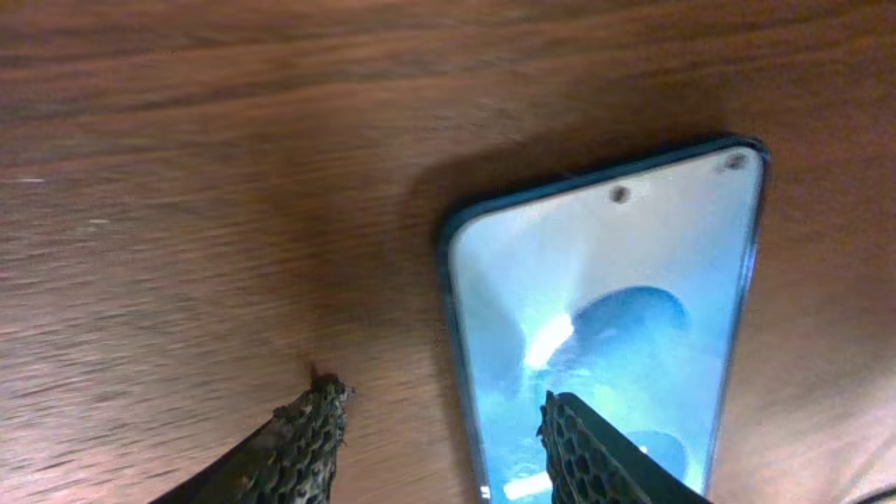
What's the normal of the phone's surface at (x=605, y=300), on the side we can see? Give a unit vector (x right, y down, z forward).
x=0.27, y=0.42, z=-0.86
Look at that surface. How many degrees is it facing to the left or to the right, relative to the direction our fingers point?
16 degrees right.
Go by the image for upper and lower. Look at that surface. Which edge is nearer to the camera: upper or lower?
Upper.
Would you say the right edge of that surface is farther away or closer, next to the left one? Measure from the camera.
Farther away.
